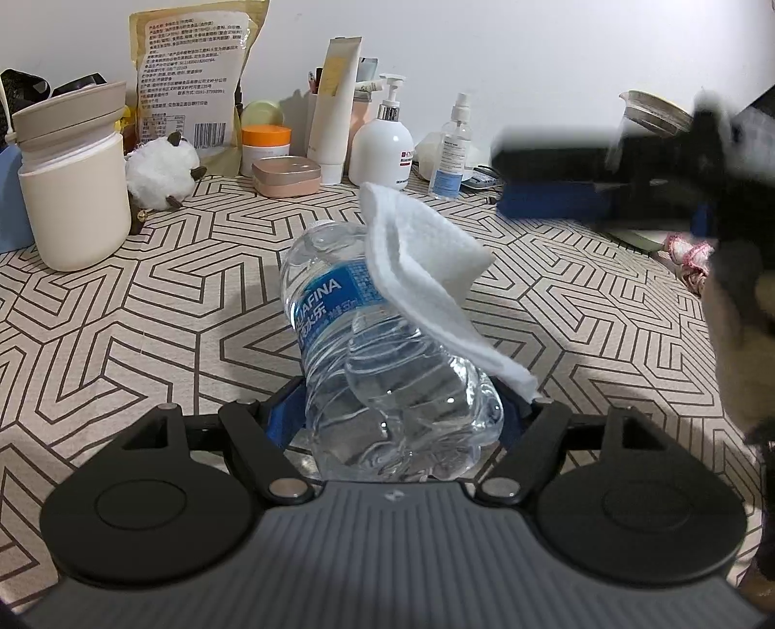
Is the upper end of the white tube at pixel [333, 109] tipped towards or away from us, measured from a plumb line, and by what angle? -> 6° away.
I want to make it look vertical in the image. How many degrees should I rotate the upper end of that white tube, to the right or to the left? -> Turn it 9° left.
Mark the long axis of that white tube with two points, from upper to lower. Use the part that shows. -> [346, 35] and [322, 184]
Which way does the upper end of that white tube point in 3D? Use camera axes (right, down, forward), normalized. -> [0.17, -0.84, -0.52]
